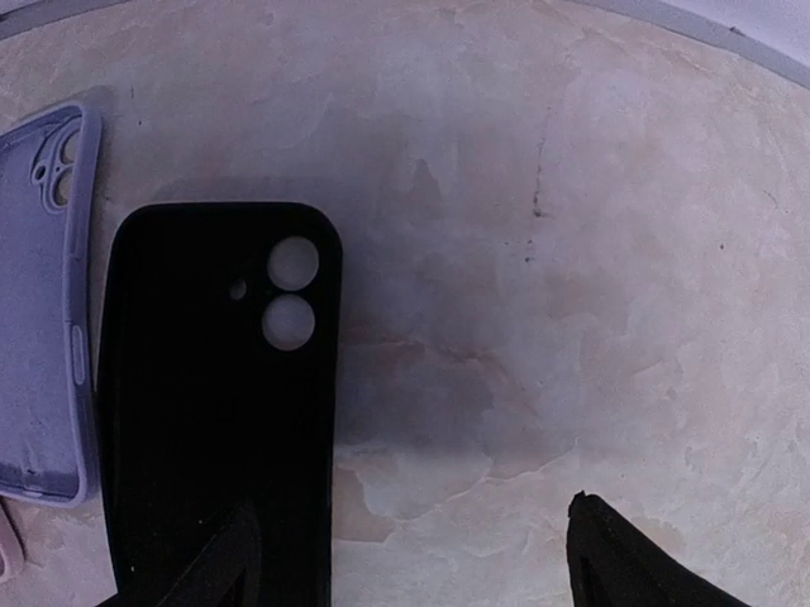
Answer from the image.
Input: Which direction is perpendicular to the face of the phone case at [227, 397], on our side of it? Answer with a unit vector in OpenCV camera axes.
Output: (0.01, -0.10, -1.00)
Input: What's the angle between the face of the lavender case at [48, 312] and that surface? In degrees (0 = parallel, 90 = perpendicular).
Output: 1 degree
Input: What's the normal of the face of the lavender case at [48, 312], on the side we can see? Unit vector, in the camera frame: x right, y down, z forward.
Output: (-0.02, -0.10, -0.99)
